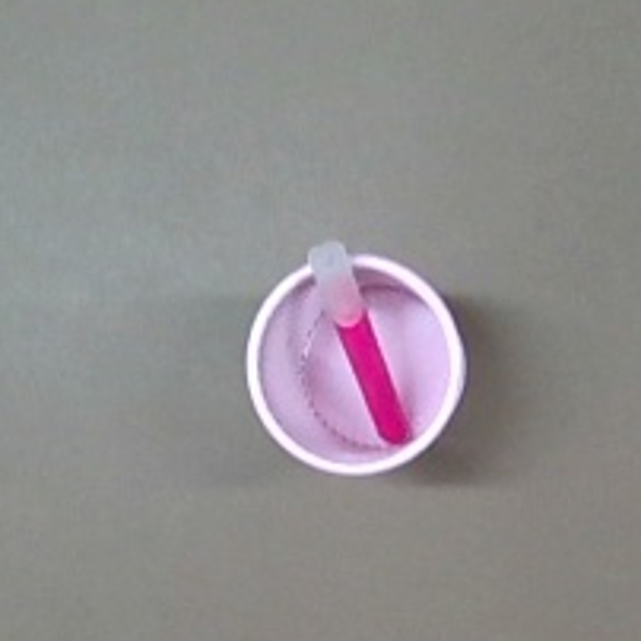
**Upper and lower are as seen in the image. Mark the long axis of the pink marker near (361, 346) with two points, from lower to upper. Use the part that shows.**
(398, 444) and (321, 244)

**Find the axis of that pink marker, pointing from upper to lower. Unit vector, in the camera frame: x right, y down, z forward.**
x=0.27, y=0.64, z=0.72

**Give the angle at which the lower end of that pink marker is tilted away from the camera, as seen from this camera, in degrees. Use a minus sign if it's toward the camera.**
48

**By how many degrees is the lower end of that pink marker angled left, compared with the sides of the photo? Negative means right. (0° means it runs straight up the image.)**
-21

